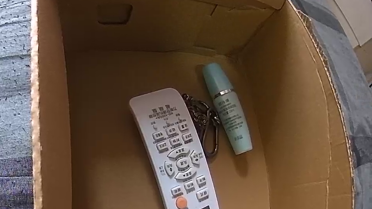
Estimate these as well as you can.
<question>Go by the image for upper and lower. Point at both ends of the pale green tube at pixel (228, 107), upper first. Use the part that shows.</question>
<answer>(208, 63) and (244, 152)</answer>
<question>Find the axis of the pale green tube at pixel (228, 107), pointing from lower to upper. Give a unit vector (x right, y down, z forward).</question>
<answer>(-0.37, -0.90, 0.22)</answer>
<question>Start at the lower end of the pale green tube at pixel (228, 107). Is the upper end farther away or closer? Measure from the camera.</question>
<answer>Farther away</answer>
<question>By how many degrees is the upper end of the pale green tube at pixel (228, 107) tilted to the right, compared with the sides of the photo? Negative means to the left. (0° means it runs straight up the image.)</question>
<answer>-22</answer>
